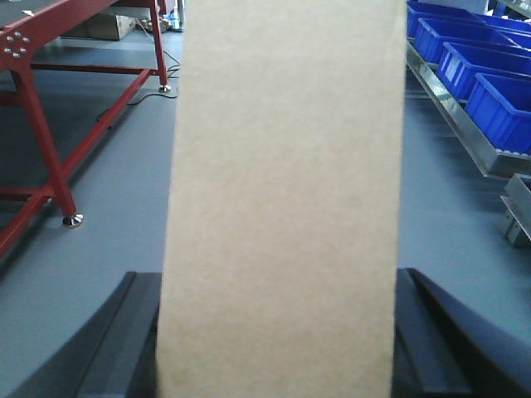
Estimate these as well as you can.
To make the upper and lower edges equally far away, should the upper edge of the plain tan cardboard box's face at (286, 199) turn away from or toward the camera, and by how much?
Turn it 3° toward the camera.

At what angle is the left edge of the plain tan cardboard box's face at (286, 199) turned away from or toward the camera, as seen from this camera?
3° toward the camera.

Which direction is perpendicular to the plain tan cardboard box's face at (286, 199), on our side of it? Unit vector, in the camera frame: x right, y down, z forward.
[-0.01, -0.06, -1.00]

